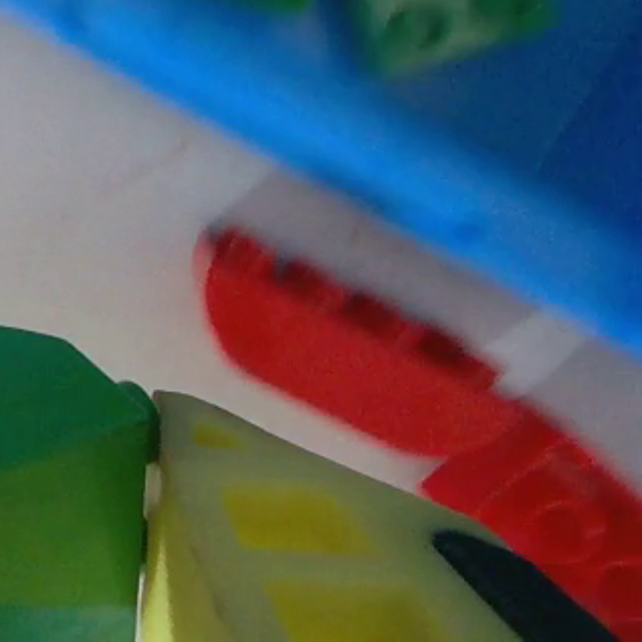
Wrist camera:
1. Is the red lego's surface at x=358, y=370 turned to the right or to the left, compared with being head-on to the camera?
Right.
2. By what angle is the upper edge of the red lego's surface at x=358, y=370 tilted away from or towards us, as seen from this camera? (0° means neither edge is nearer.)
20 degrees towards.
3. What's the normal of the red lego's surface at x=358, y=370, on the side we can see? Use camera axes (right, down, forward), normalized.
[0.20, 0.29, -0.94]
